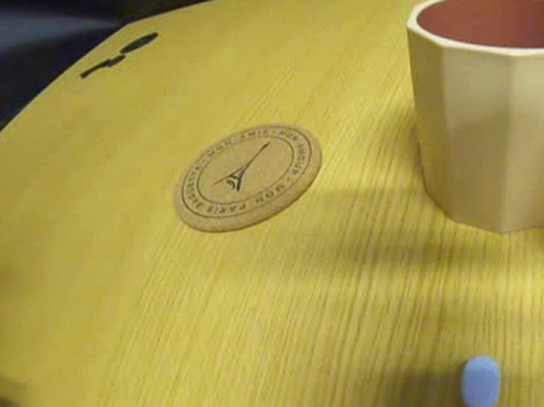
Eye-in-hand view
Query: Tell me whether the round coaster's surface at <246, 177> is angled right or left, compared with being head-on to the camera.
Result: left
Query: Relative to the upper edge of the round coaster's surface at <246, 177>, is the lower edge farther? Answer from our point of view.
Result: no
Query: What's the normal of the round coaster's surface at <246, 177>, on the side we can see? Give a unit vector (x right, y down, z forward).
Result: x=-0.33, y=-0.67, z=-0.67
